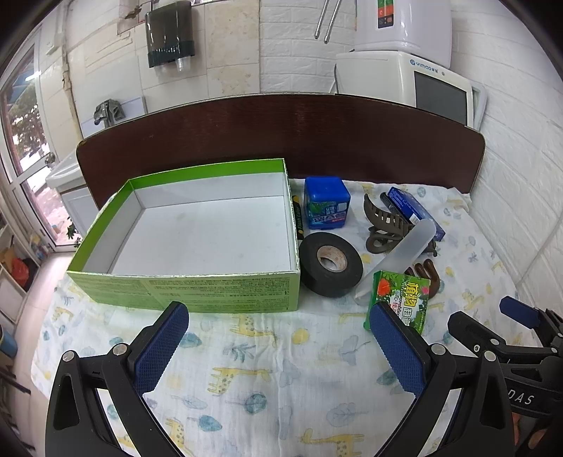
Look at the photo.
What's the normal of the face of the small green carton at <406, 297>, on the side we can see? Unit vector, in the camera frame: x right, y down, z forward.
x=-0.12, y=-0.36, z=-0.93
